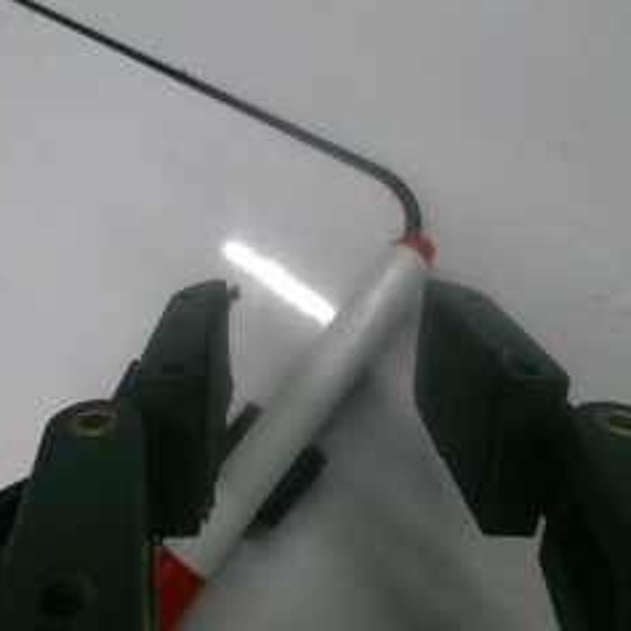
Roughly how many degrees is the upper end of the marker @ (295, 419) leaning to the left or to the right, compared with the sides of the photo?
35° right

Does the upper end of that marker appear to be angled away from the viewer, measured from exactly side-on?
Yes

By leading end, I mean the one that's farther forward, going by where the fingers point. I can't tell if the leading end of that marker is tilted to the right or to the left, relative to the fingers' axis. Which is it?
Right

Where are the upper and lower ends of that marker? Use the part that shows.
(424, 237) and (151, 620)

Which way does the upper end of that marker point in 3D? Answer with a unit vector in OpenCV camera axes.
x=0.55, y=-0.73, z=0.41

